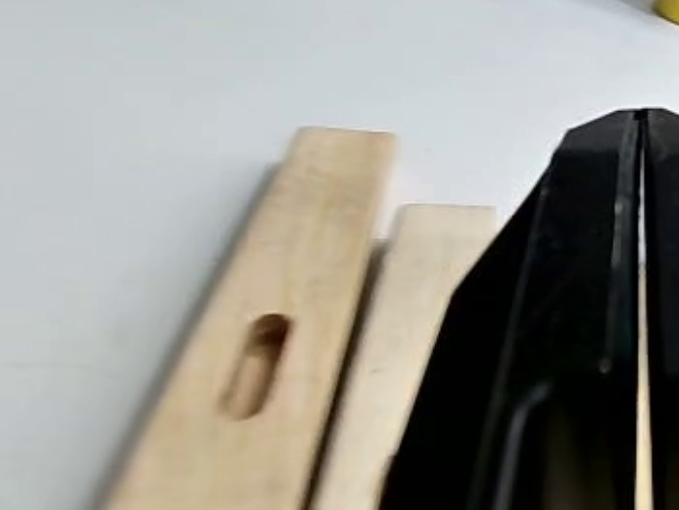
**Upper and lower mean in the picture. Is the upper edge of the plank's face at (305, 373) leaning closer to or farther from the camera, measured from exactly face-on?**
Farther

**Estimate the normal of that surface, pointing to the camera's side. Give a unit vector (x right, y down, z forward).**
(0.06, -0.71, -0.70)

